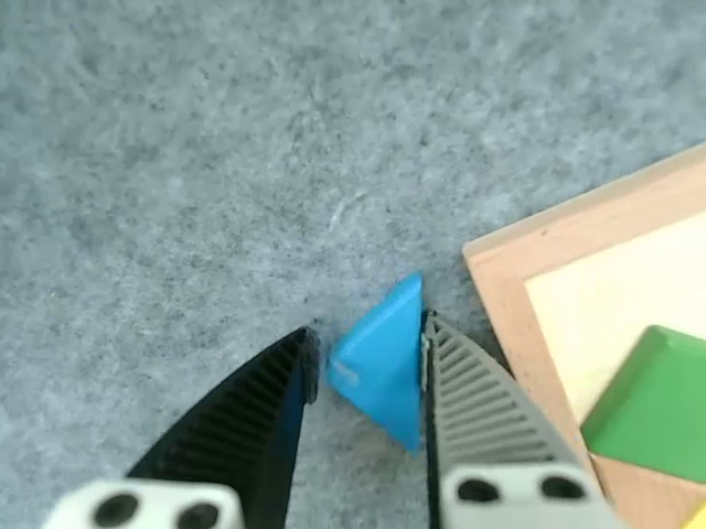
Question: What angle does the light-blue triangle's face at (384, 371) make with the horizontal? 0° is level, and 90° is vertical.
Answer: 5 degrees

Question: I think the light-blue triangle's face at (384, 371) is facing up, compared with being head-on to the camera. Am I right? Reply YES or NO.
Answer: NO

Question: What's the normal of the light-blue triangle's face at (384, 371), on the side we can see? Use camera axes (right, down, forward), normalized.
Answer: x=-0.01, y=0.33, z=-0.95

